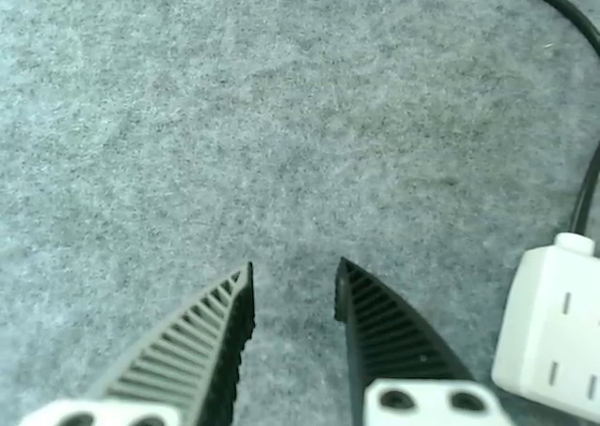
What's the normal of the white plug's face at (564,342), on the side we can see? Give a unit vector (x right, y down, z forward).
[-0.10, -0.27, -0.96]
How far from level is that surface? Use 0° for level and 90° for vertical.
4°
